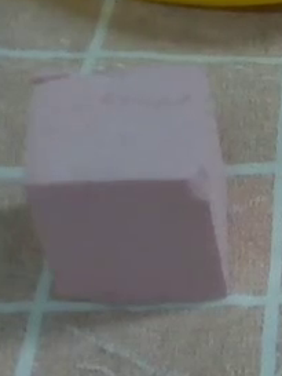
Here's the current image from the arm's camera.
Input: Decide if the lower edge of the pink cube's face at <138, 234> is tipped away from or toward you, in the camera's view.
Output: Away from me.
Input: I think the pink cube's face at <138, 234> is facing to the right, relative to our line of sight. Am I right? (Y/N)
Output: N
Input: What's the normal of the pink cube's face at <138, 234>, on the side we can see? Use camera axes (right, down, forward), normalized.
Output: [-0.11, 0.68, -0.73]
